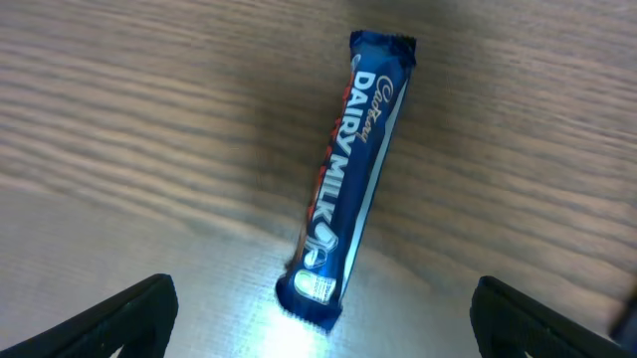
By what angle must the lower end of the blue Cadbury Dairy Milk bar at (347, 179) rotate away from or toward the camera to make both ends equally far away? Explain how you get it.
Ends: lower (305, 323); upper (390, 32)
Axis, upper to lower (right, down, forward): (-0.28, 0.96, -0.02)
Result: Turn it away from the camera by 3 degrees

